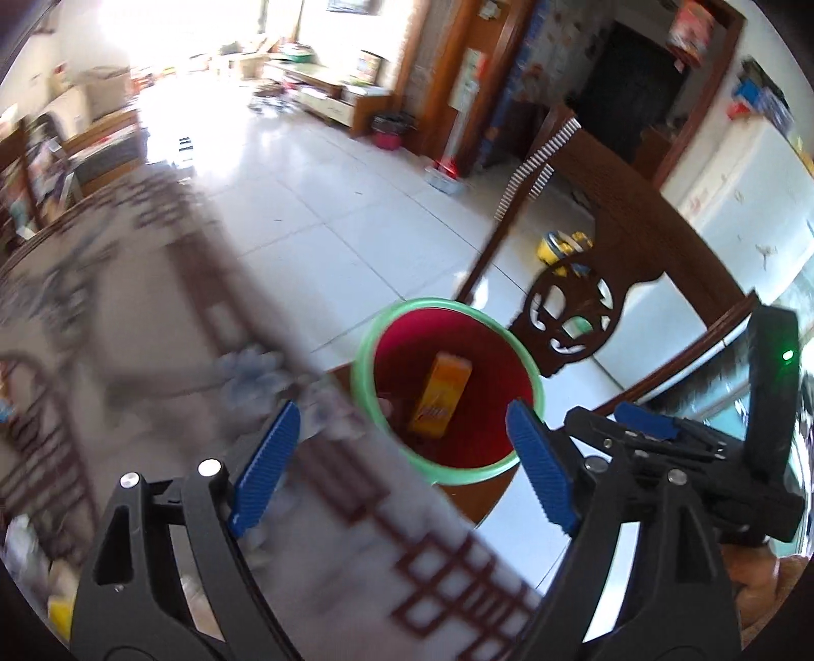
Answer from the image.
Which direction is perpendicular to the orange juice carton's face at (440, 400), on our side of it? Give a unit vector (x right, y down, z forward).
x=-0.12, y=0.07, z=-0.99
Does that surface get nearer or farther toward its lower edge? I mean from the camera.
Farther.
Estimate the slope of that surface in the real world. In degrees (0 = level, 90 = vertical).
43°.
